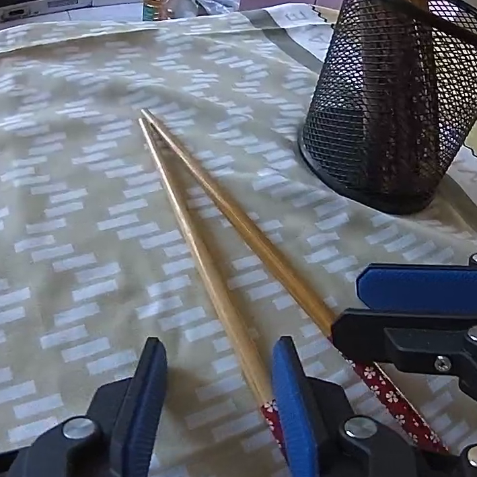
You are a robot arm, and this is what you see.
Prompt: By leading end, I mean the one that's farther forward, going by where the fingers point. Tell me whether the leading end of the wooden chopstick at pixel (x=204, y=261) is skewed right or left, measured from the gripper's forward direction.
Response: left

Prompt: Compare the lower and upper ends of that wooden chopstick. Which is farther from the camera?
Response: upper

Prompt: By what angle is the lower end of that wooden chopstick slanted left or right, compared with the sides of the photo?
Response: 25° right

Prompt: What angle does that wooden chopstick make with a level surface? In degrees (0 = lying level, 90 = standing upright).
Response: 0°

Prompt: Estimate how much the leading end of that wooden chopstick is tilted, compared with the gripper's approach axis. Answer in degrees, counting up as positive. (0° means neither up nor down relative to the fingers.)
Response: 40

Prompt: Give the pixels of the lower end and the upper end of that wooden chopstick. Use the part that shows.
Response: (x=270, y=404) and (x=140, y=118)

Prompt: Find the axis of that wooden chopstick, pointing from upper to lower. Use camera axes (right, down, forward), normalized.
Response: (0.40, 0.76, -0.52)

